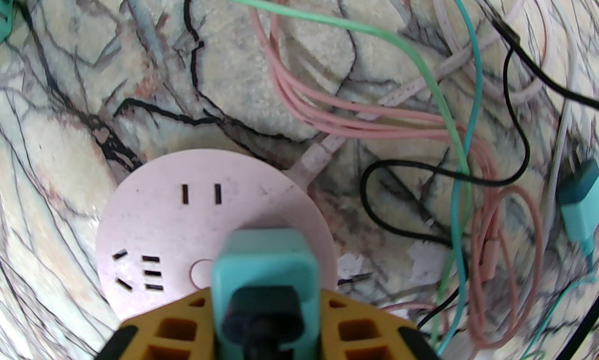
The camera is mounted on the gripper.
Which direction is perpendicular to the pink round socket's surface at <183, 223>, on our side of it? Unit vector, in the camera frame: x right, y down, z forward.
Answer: x=0.09, y=0.06, z=-0.99
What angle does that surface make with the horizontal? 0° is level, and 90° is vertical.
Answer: 1 degree
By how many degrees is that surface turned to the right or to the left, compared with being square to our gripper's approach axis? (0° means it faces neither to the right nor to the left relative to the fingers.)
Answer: 0 degrees
